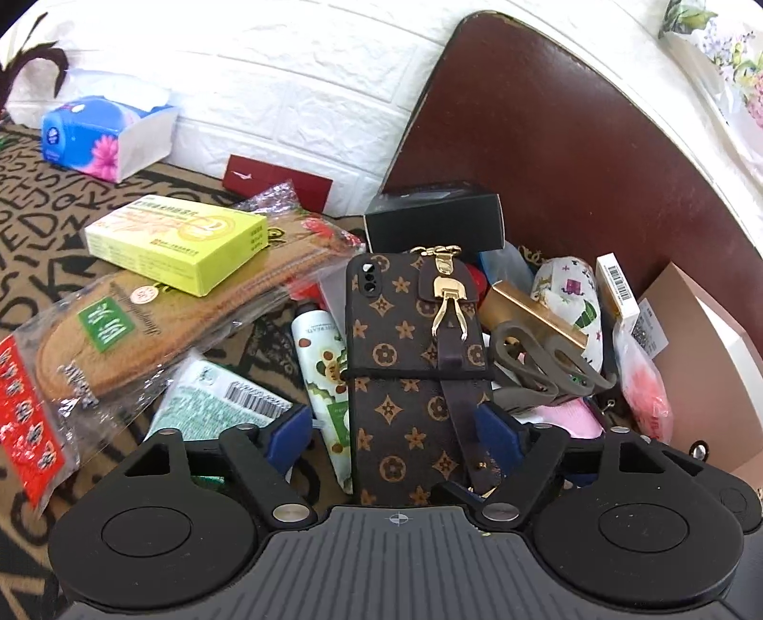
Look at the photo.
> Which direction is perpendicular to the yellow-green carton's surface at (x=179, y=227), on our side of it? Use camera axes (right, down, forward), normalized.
[0.15, -0.79, -0.60]
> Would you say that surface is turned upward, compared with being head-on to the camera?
Yes.
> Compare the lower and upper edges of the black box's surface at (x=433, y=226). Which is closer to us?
Upper.
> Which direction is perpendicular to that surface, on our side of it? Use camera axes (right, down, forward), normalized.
[-0.07, 0.40, -0.91]
